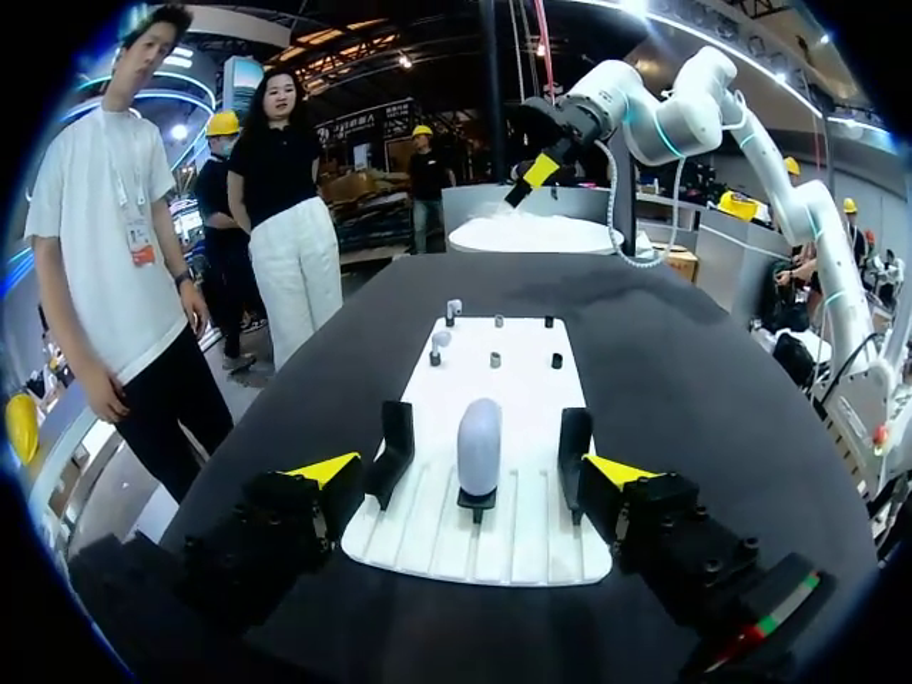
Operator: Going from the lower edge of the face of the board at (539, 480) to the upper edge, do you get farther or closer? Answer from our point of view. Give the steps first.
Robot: Normal (right, down, forward): [-0.07, -0.87, -0.49]
Result: farther
